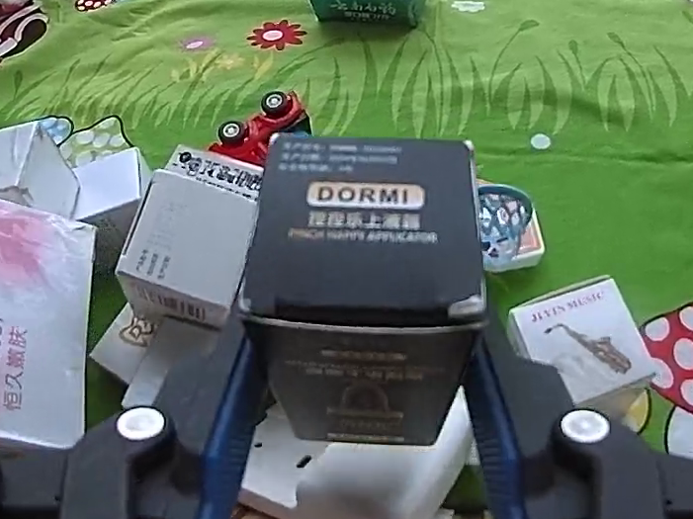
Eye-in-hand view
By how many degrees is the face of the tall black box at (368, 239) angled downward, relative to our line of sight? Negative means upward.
-33
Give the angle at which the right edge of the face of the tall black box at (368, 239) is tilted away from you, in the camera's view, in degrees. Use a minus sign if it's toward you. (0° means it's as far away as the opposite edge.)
-3
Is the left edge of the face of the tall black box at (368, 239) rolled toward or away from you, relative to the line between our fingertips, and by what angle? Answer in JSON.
{"direction": "away", "degrees": 3}
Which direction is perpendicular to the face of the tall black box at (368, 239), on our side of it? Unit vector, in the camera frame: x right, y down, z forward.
[-0.07, -0.52, -0.85]
